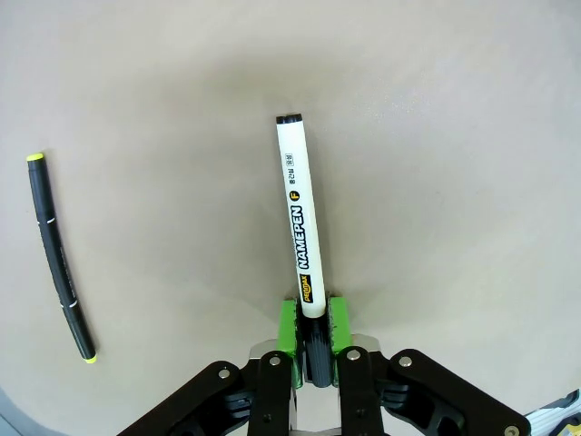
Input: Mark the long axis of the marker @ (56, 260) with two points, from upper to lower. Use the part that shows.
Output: (35, 153) and (92, 362)
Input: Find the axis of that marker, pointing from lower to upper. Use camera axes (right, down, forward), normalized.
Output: (0.03, -0.93, -0.35)
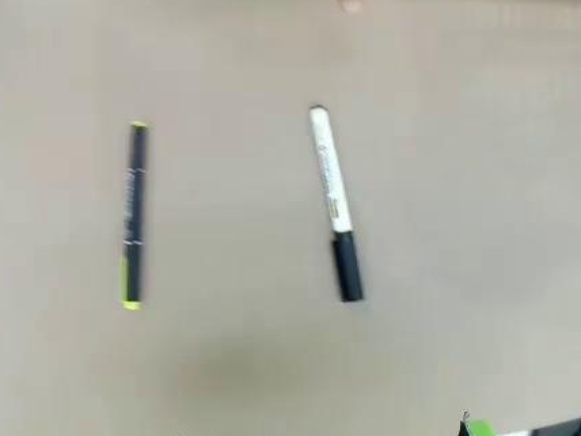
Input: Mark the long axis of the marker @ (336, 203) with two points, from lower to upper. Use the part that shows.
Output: (353, 301) and (317, 105)
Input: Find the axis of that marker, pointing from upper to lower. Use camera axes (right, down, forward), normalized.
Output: (0.17, 0.98, -0.08)
